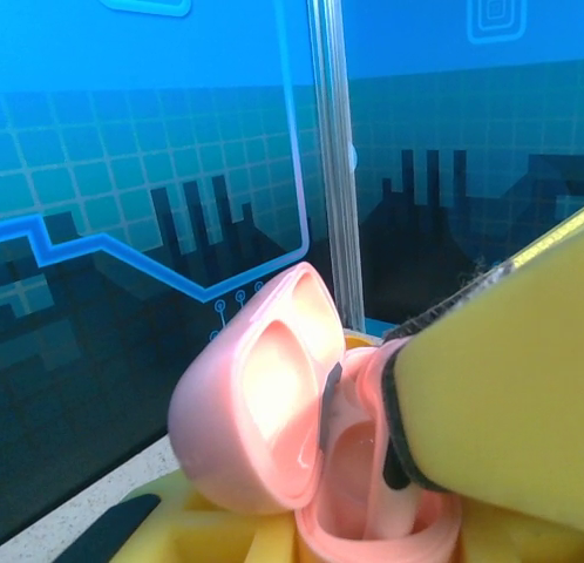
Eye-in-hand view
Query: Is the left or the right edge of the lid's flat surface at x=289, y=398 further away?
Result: right
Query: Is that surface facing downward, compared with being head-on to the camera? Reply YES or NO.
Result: NO
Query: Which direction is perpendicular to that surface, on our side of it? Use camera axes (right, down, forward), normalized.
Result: (0.78, -0.35, -0.52)
